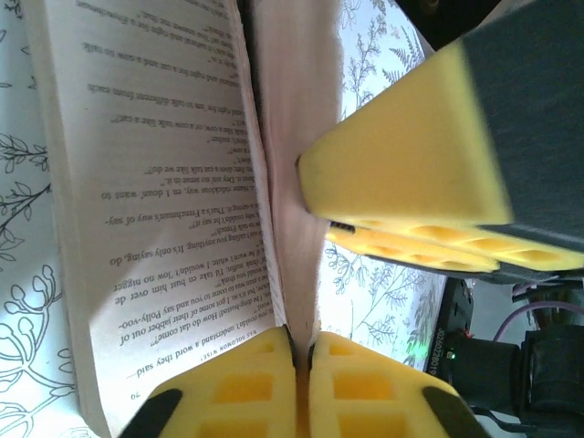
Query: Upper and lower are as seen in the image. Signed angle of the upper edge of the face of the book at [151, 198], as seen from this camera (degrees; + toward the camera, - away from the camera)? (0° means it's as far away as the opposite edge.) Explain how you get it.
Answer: Normal (right, down, forward): [0.75, -0.04, -0.66]
Result: -6
